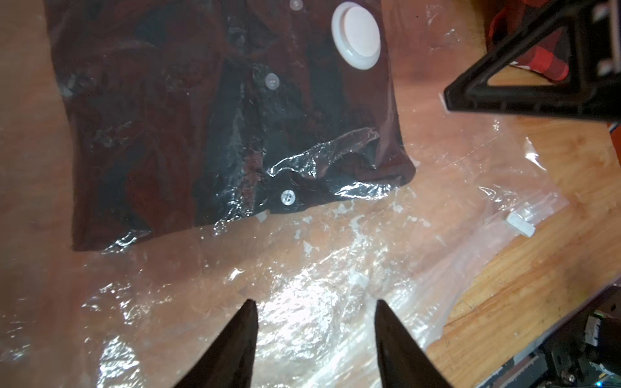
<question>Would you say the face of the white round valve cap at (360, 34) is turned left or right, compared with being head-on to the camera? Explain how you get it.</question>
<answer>Normal (right, down, forward): [0.48, -0.03, -0.88]
Result: right</answer>
